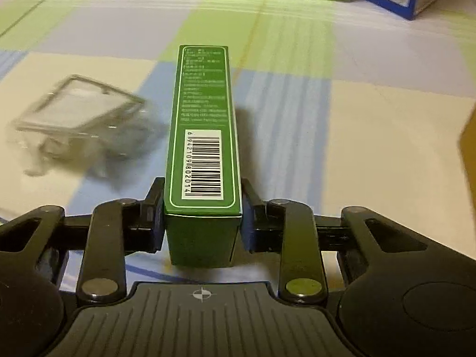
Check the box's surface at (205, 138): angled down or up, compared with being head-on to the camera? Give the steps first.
Normal (right, down, forward): [0.07, -0.57, -0.82]
Result: up

